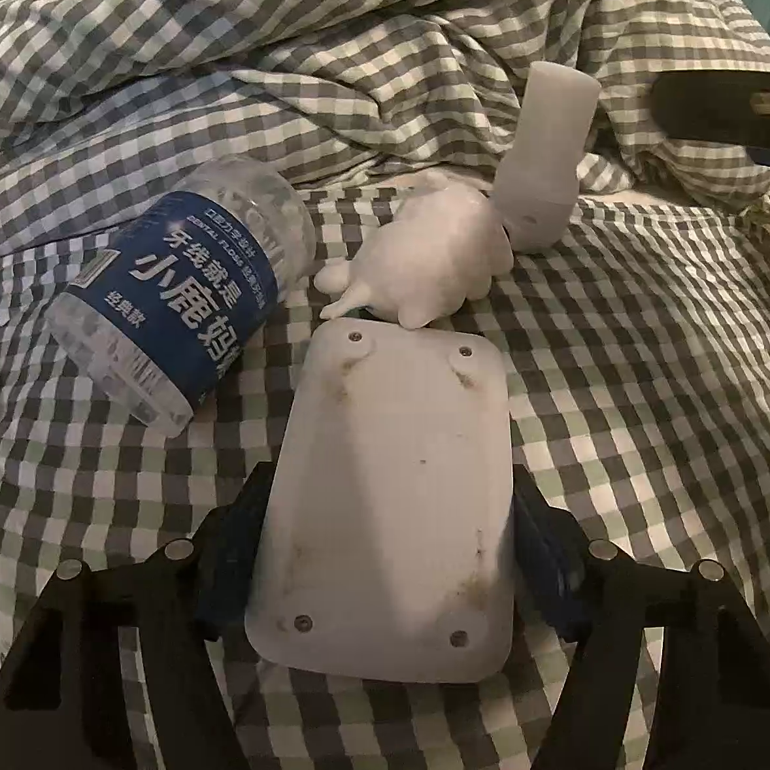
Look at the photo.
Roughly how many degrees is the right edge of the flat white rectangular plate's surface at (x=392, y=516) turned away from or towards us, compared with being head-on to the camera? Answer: away by 3 degrees
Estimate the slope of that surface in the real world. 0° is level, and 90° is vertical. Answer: 4 degrees
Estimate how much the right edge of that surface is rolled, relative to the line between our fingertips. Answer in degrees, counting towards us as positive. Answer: -2
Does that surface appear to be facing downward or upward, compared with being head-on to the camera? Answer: up
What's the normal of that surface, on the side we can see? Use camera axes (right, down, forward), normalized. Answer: (0.04, -0.60, -0.80)
